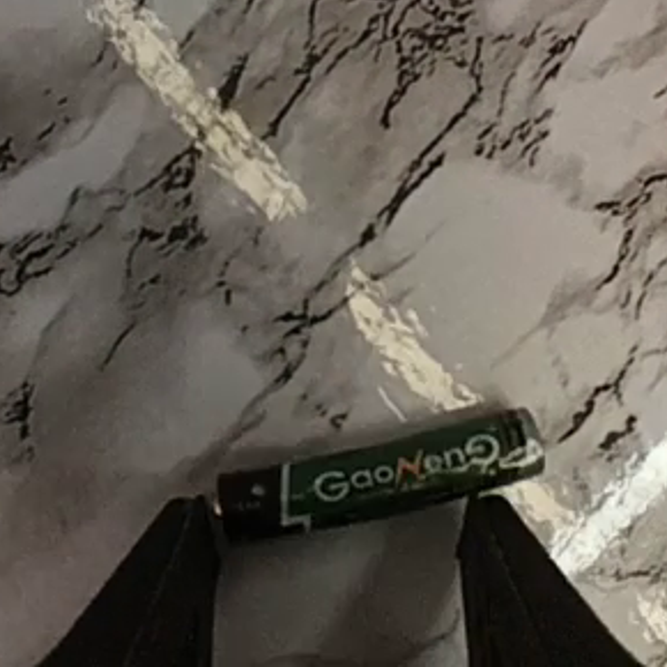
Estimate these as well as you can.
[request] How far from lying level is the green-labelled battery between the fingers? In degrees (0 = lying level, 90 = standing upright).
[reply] 0 degrees
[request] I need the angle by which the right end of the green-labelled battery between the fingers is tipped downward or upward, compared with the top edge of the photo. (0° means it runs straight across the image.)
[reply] up by 14 degrees
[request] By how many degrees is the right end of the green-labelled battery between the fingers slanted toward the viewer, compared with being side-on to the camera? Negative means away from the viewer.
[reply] -3
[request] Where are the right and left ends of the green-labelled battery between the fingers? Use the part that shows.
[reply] (539,437) and (220,516)
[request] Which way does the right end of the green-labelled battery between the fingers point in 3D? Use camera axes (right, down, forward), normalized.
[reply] x=0.97, y=-0.23, z=0.04
